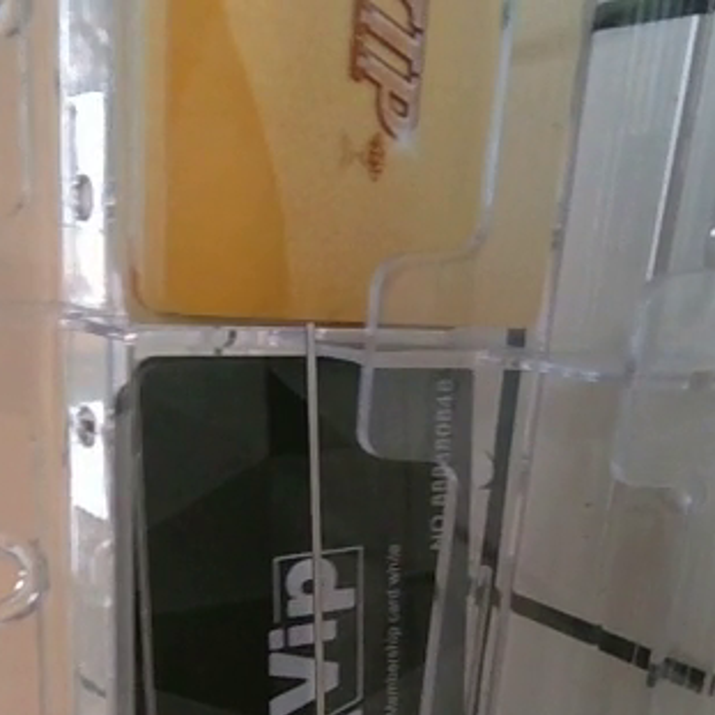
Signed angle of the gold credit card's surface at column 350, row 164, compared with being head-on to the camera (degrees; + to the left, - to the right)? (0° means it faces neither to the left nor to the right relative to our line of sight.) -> -15
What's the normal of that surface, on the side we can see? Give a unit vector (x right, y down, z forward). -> (0.26, 0.14, -0.96)
